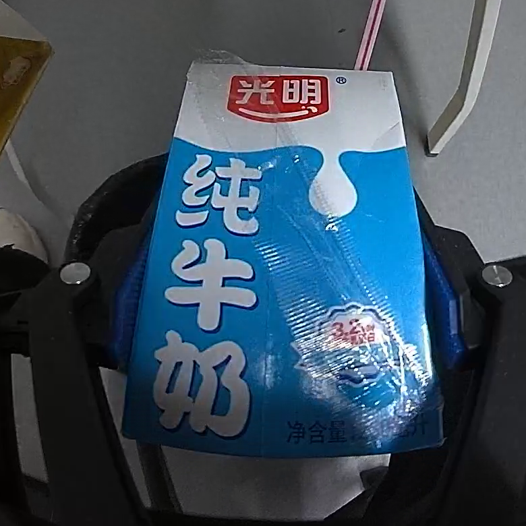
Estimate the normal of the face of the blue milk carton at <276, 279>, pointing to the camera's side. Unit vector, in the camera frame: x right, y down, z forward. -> [-0.01, -0.39, -0.92]
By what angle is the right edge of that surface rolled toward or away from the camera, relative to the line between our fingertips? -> 2° away from the camera
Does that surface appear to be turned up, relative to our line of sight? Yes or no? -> yes
